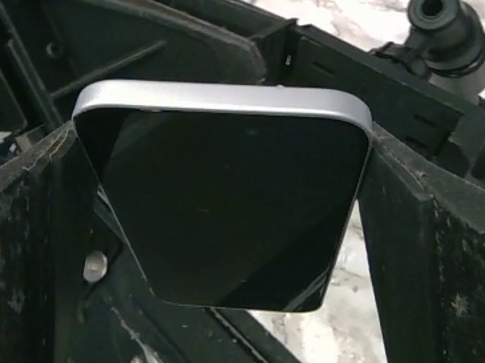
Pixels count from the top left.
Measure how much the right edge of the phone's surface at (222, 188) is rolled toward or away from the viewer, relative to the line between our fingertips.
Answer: Toward by 4 deg.
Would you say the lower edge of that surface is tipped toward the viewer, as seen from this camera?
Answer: No.
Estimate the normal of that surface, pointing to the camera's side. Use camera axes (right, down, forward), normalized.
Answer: x=-0.07, y=0.84, z=-0.54
